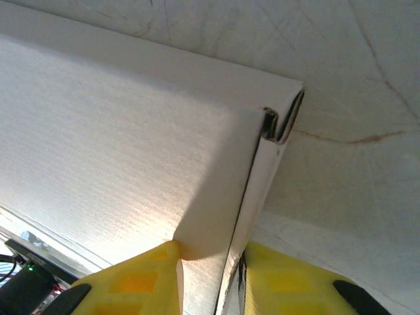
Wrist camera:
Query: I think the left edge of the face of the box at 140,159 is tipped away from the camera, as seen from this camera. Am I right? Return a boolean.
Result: true
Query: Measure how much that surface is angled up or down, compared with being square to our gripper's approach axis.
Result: 7° down
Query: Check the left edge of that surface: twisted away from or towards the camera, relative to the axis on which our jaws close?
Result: away
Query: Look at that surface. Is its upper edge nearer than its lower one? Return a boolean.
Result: true
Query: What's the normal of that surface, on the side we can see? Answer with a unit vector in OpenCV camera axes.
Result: x=-0.42, y=0.50, z=-0.76
